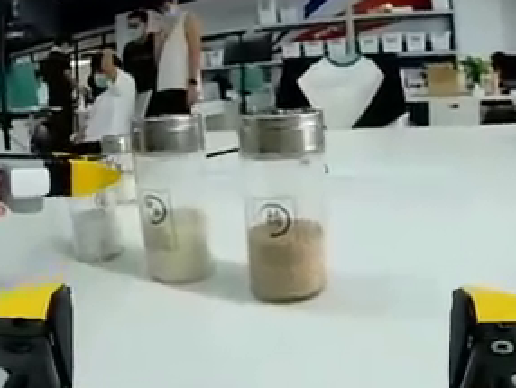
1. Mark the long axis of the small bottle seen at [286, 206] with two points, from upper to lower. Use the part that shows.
[280, 112] and [290, 300]
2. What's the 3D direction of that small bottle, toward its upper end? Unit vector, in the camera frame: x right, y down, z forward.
[-0.07, -0.96, -0.28]
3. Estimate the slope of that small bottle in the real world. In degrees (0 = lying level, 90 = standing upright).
89 degrees
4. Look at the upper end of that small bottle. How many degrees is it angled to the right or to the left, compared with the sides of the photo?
Left by 3 degrees
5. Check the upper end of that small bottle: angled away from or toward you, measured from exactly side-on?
Toward
